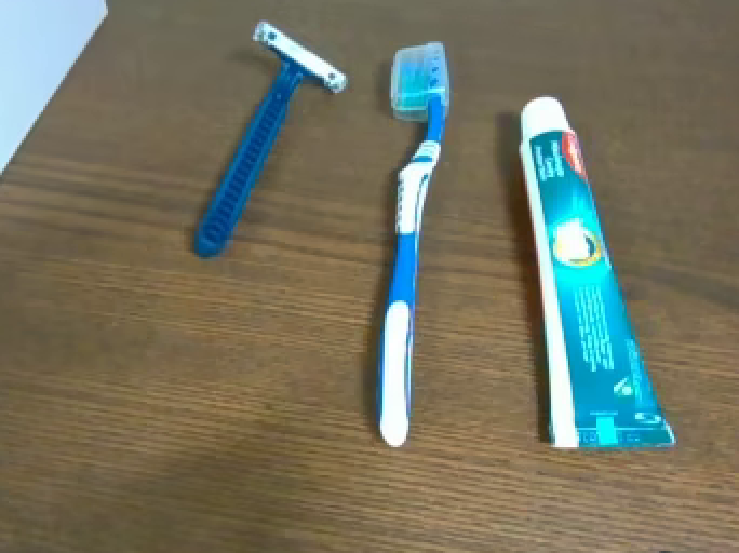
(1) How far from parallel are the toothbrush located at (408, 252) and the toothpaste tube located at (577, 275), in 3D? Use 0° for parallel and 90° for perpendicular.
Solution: 11 deg.
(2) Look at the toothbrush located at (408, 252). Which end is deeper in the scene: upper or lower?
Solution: Upper.
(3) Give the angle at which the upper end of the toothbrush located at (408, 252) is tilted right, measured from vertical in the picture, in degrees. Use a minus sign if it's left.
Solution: 7
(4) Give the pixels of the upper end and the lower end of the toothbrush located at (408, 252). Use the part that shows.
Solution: (432, 44) and (384, 445)
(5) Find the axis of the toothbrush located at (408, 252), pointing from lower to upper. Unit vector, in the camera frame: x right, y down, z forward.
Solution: x=0.11, y=-0.76, z=0.64
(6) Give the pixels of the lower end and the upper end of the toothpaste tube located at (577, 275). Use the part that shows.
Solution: (613, 452) and (540, 97)
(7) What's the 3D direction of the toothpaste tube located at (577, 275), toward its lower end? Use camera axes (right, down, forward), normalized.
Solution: x=0.04, y=0.84, z=-0.55
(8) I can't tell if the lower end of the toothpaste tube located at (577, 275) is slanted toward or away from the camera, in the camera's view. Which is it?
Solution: Toward.
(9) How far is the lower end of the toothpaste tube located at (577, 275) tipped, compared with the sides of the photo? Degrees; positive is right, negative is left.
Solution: 12
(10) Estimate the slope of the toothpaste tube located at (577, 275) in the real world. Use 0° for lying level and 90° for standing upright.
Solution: 6 deg.
